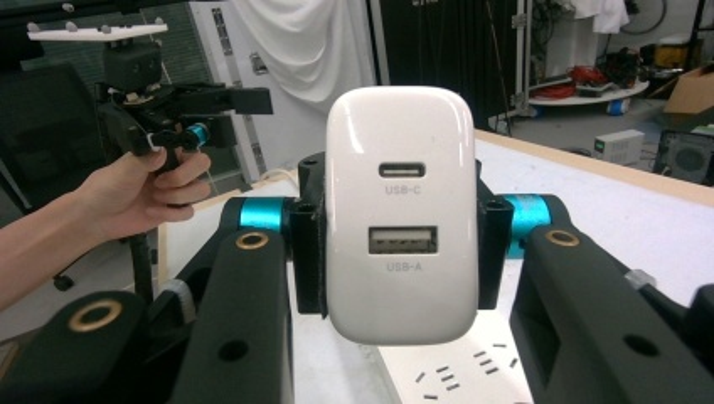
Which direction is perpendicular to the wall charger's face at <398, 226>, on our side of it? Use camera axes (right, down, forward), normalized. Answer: x=-0.03, y=-0.01, z=-1.00
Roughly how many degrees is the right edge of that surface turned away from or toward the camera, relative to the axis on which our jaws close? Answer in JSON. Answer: {"direction": "toward", "degrees": 2}
